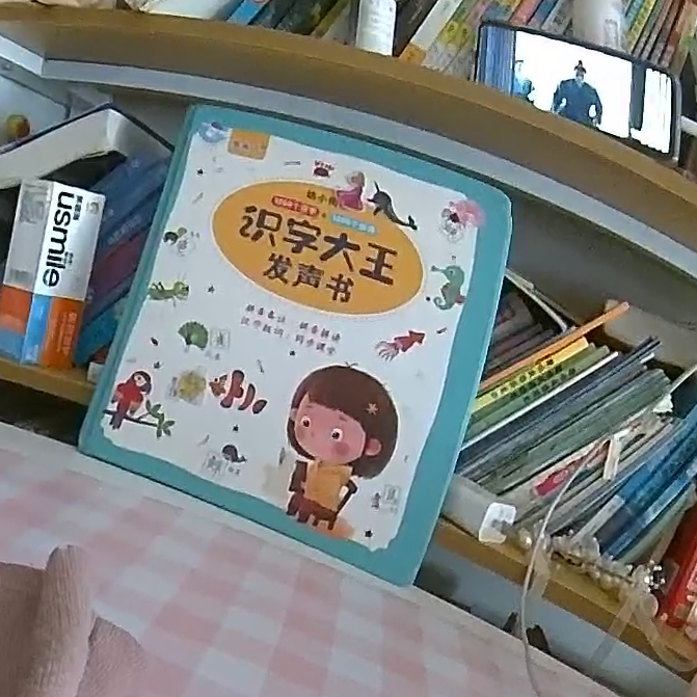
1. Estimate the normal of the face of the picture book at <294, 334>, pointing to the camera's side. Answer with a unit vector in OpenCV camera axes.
x=0.00, y=-0.29, z=-0.96
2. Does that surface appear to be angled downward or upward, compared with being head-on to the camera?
upward
